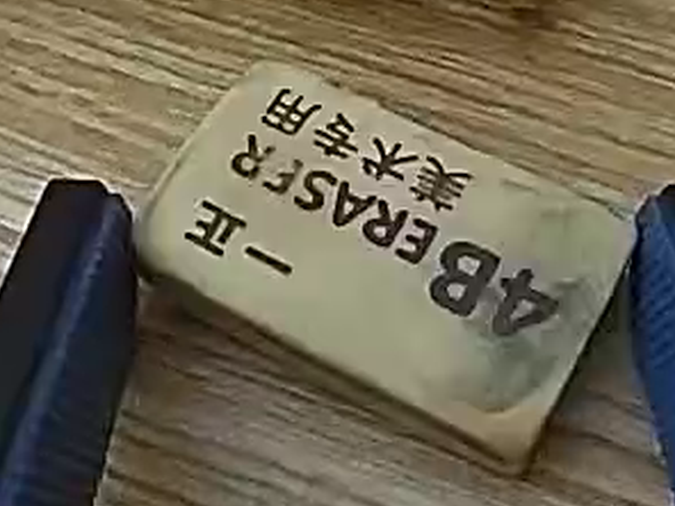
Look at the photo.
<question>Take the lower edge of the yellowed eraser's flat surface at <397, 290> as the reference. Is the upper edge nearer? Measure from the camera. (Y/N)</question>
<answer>N</answer>
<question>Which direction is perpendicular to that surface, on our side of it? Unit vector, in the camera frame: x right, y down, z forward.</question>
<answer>[-0.02, -0.20, -0.98]</answer>
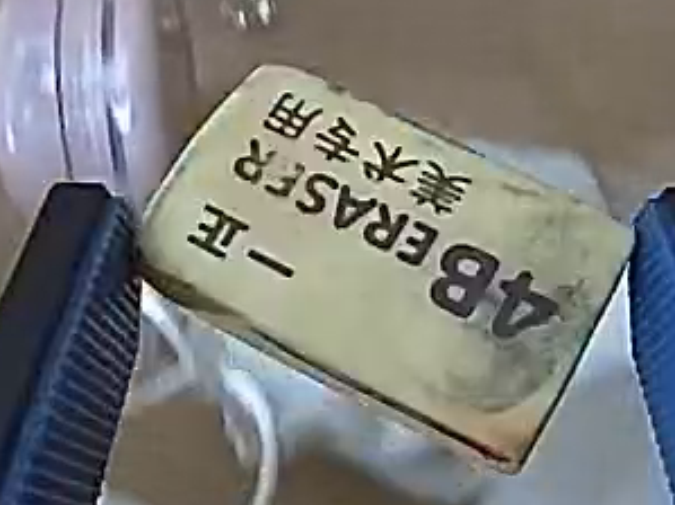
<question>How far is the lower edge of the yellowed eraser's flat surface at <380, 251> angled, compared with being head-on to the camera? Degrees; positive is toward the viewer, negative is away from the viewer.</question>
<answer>24</answer>
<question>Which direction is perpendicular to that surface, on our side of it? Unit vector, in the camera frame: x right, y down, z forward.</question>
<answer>[0.00, -0.40, -0.92]</answer>
